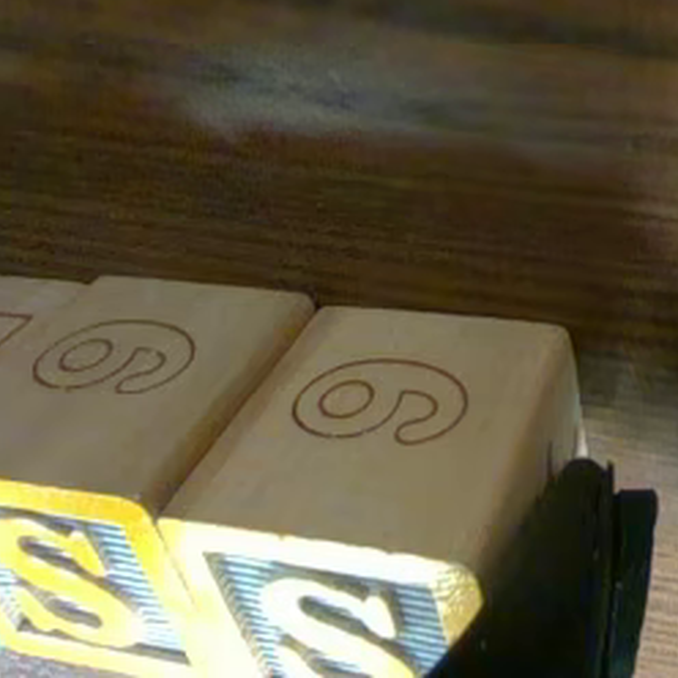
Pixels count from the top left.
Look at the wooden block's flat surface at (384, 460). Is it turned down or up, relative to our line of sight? up
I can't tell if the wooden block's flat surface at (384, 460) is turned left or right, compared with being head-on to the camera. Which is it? left
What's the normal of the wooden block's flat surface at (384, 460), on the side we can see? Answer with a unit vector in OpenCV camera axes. x=-0.23, y=-0.74, z=-0.64
